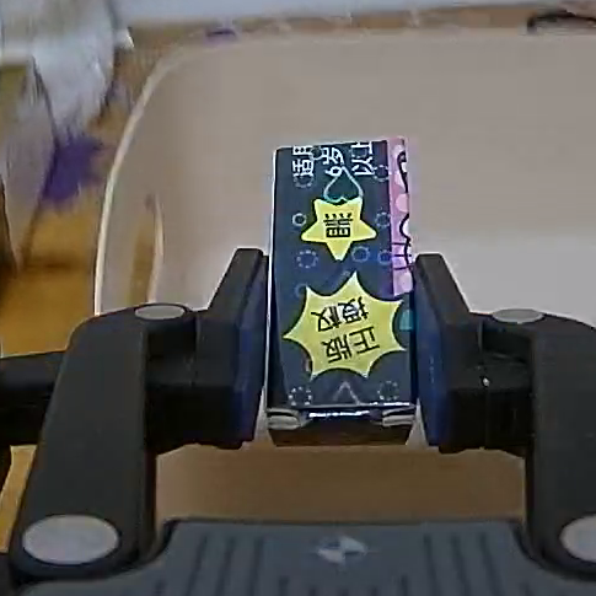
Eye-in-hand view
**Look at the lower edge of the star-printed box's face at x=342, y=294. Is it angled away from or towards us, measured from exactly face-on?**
towards

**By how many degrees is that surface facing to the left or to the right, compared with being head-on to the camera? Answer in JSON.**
{"direction": "left", "degrees": 4}

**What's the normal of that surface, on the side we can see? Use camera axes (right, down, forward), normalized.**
[-0.10, -0.48, -0.87]

